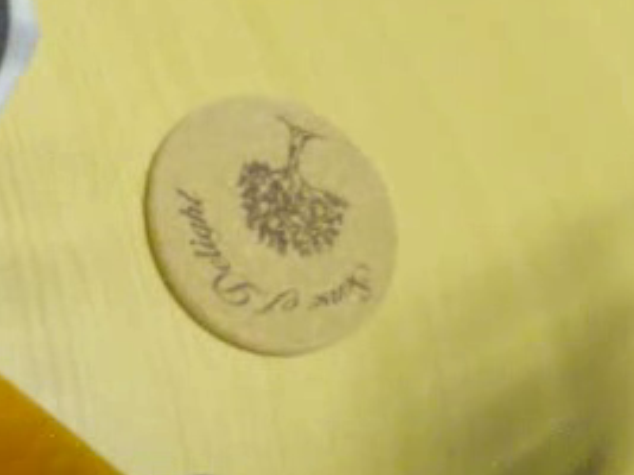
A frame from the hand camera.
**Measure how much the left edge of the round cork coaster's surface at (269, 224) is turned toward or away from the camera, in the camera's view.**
38° toward the camera

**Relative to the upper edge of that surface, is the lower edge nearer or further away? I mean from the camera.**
Nearer

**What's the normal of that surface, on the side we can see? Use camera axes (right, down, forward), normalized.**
x=0.61, y=-0.37, z=-0.70

